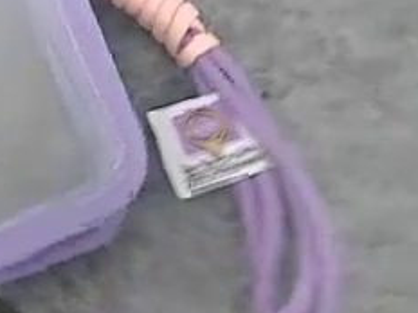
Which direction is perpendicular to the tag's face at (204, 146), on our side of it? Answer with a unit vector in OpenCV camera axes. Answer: [0.35, -0.36, -0.86]
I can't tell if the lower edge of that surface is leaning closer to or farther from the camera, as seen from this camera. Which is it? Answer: closer to the camera
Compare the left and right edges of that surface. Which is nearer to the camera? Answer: the left edge
